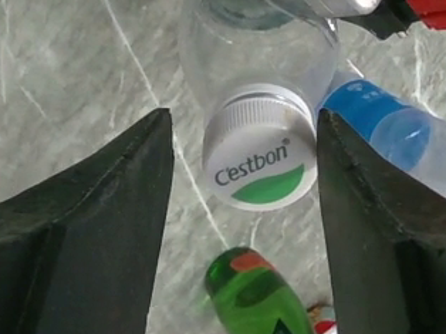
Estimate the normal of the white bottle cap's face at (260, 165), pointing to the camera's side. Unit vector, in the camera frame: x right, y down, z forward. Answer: (-0.02, 0.61, -0.79)
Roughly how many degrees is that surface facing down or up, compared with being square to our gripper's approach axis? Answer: Up by 24°.
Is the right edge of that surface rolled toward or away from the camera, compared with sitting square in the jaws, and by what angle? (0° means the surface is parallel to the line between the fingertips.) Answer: Away from the camera by 3°.
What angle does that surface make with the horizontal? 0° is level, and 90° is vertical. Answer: 27°.
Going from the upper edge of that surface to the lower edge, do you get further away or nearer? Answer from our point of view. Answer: Further away.
